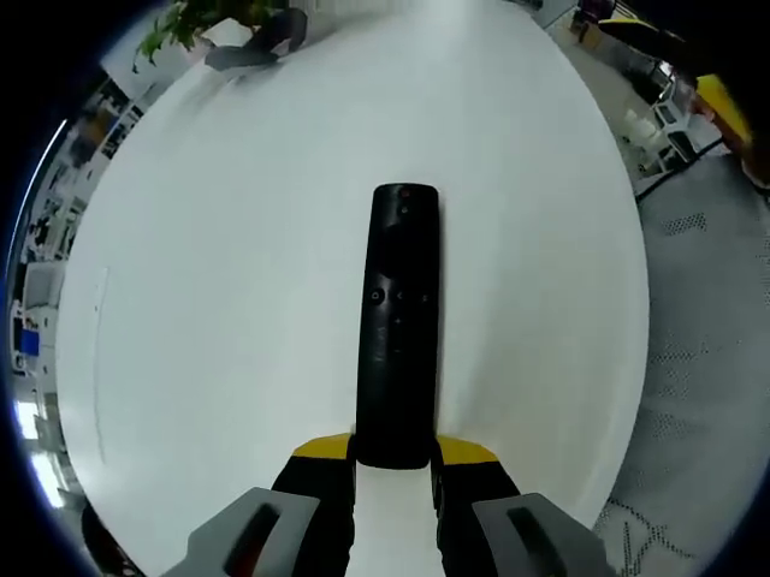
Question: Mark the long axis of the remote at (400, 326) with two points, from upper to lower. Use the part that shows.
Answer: (406, 183) and (394, 469)

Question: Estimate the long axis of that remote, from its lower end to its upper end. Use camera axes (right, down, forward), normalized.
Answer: (0.05, -0.98, 0.20)

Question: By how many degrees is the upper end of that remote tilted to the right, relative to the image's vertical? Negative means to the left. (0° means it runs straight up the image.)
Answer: 2

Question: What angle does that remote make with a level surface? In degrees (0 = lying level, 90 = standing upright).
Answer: 2°.

